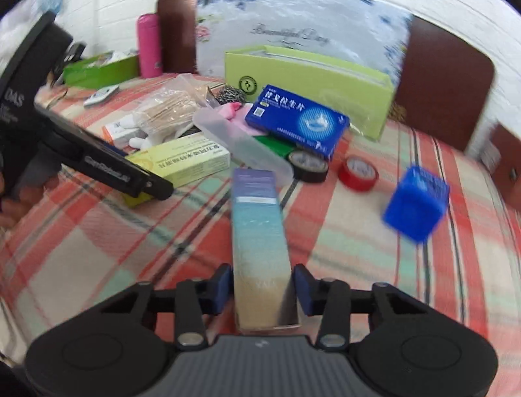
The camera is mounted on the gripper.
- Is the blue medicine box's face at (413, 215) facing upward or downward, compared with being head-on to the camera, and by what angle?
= down by 30 degrees
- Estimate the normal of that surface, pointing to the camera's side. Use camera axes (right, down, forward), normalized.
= (-0.68, 0.45, -0.58)
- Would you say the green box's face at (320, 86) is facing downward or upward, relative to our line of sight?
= down
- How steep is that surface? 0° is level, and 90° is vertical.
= 89 degrees
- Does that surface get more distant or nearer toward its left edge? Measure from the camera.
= more distant
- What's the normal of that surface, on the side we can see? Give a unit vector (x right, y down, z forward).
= (-0.44, 0.60, -0.66)
